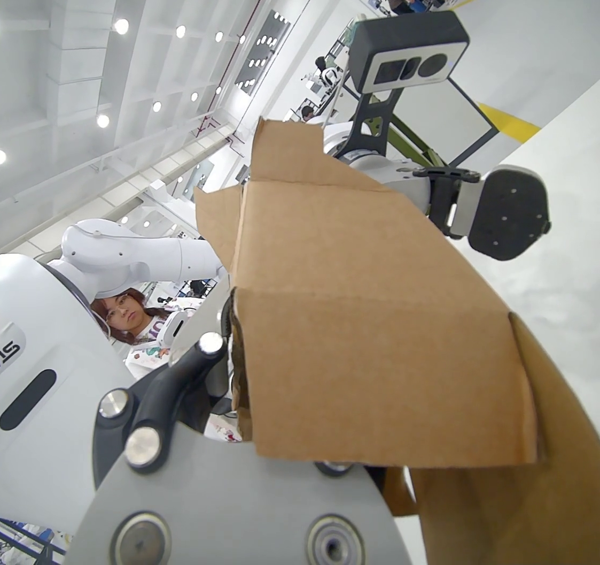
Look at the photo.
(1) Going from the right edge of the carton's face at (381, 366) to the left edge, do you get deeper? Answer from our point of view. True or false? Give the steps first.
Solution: Normal (right, down, forward): x=0.19, y=-0.48, z=-0.86
Result: false
